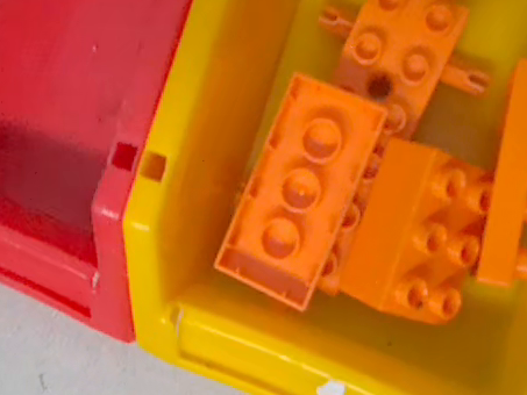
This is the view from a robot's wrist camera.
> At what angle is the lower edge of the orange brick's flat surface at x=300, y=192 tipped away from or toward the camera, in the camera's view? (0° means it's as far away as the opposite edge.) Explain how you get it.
Normal (right, down, forward): (-0.17, -0.07, -0.98)
Result: 4 deg toward the camera.
